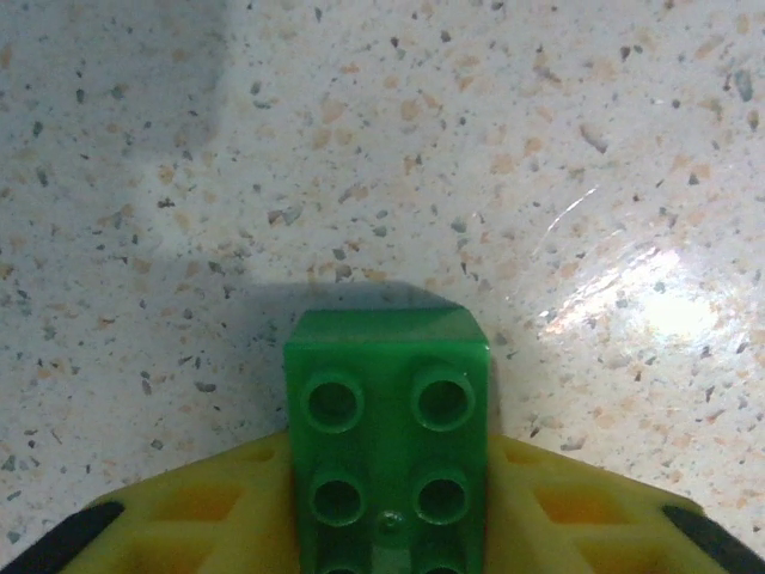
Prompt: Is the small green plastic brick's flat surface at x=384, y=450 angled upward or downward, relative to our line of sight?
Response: Down

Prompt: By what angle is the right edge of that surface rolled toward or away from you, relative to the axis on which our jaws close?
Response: 0°

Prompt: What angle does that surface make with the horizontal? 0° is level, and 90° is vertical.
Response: 1°

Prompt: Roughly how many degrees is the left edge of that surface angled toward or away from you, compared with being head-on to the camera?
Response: 1° away

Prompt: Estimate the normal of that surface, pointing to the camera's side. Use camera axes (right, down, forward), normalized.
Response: (-0.02, 0.24, -0.97)

